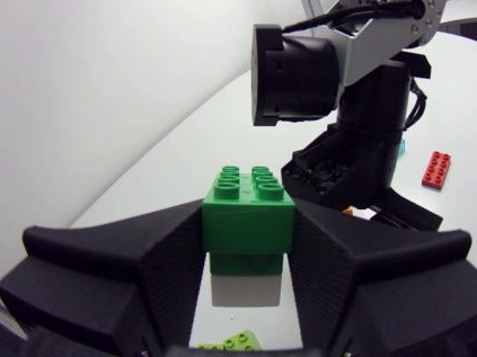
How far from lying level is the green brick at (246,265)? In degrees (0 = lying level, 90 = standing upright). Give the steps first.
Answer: Ends: right (282,264); left (209,264)
Axis, left to right (right, down, forward): [1.00, 0.00, -0.02]
Up: [-0.37, -0.69, -0.62]
Result: 21 deg
